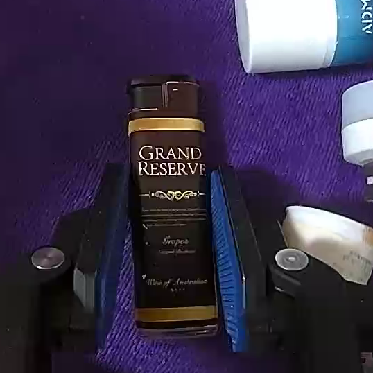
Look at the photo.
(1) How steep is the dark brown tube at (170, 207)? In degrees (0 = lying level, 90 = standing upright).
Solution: 1 degree
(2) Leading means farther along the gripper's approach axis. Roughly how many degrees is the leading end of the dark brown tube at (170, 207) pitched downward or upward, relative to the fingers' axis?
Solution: Up by 49 degrees
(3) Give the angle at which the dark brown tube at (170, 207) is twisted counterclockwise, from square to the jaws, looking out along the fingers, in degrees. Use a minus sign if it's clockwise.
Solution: 6
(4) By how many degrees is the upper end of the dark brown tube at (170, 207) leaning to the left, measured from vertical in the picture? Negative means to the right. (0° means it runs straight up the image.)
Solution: 5
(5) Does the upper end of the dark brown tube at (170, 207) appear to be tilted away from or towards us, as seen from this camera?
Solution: Away
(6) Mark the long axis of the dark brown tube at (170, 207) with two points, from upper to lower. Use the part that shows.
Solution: (160, 76) and (182, 336)
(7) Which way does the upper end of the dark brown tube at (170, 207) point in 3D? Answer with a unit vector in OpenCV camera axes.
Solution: [-0.09, -0.98, 0.18]
